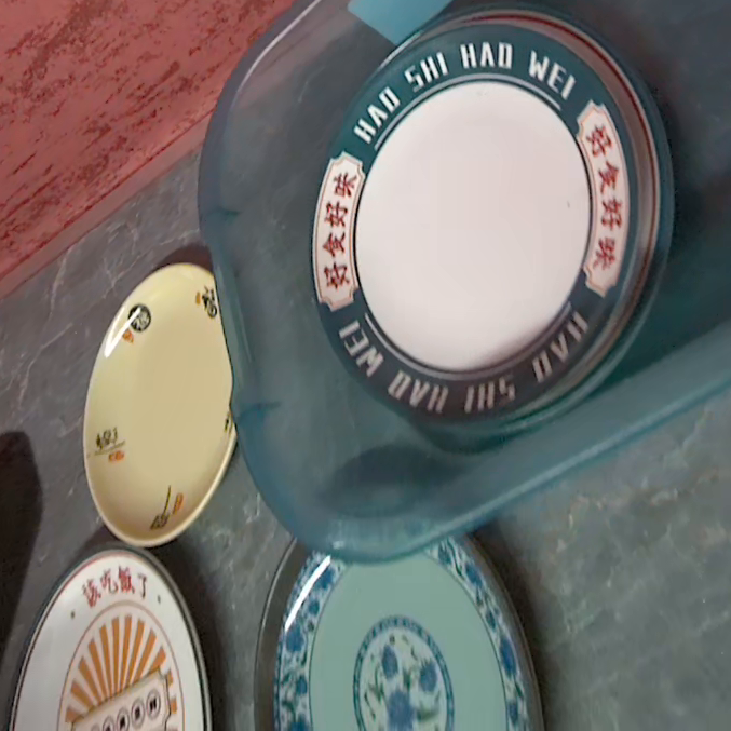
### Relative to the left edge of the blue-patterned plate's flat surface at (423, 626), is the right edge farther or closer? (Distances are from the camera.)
Closer

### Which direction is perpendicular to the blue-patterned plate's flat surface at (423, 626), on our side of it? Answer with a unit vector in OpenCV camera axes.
[-0.62, -0.06, -0.78]

